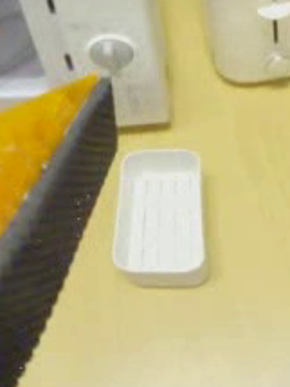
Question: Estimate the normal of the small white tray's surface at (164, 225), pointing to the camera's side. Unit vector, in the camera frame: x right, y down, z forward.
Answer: [-0.23, -0.55, -0.80]

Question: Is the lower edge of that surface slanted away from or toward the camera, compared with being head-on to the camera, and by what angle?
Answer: Toward the camera by 30°.

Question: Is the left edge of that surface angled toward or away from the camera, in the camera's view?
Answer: Away from the camera.

